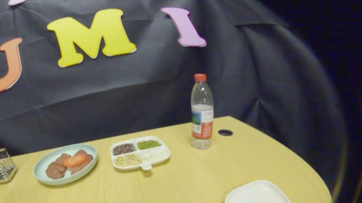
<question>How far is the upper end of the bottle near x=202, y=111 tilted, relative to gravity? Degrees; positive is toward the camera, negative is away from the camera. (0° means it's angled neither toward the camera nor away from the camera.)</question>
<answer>-5</answer>
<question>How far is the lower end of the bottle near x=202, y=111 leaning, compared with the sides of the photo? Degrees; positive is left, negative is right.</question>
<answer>-1</answer>
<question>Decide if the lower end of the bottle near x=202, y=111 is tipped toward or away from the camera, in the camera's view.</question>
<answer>Away</answer>
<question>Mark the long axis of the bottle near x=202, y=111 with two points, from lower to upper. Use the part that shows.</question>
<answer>x=200, y=149 and x=199, y=73</answer>
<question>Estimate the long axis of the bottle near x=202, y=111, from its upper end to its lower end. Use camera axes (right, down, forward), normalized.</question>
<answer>x=0.02, y=0.99, z=0.12</answer>
